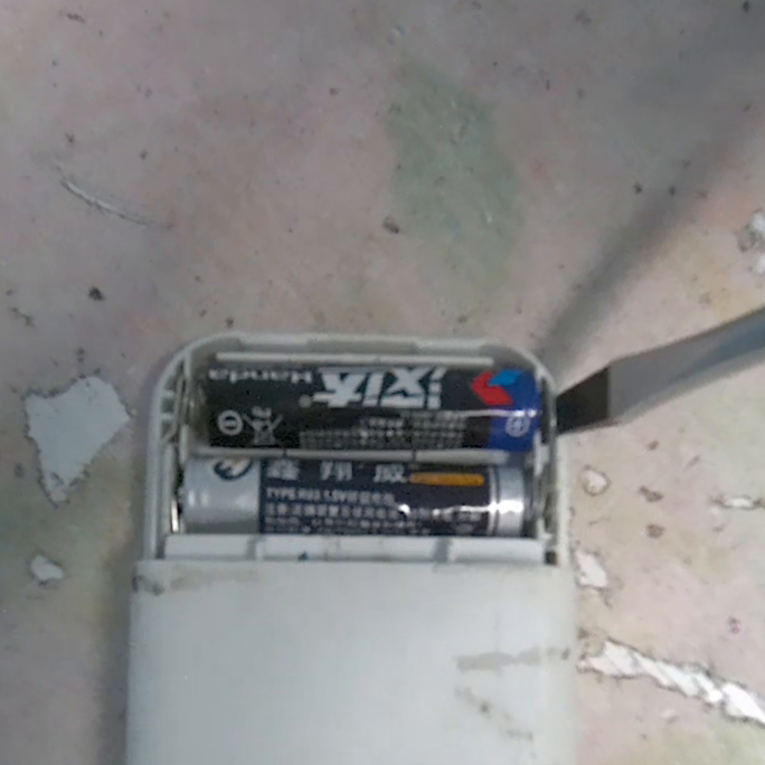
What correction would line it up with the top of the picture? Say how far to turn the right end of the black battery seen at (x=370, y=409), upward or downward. Turn it 1° up.
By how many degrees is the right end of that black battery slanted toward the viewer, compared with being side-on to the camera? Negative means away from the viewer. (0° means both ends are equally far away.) -2
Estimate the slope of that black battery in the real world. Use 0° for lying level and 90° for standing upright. 1°.
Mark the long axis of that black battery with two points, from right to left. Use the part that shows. (x=541, y=411) and (x=201, y=407)
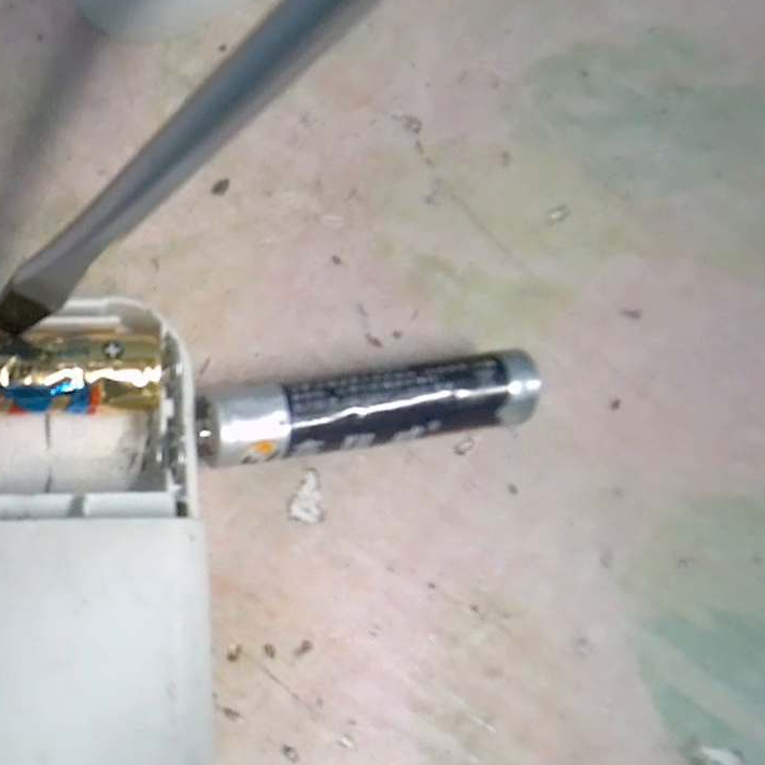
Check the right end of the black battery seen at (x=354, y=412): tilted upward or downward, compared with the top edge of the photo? Up.
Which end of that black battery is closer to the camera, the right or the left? Left.
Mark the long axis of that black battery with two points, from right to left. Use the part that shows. (x=541, y=383) and (x=200, y=436)
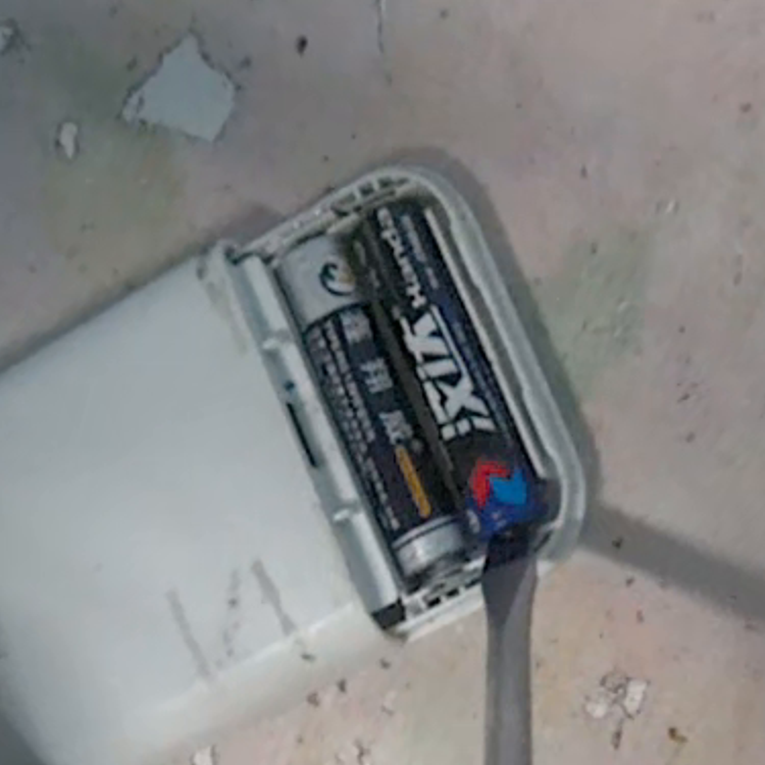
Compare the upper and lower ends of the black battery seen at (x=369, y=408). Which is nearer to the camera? Lower.
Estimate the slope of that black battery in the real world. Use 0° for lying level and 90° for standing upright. 4°.
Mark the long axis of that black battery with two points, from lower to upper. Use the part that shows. (x=435, y=568) and (x=300, y=245)
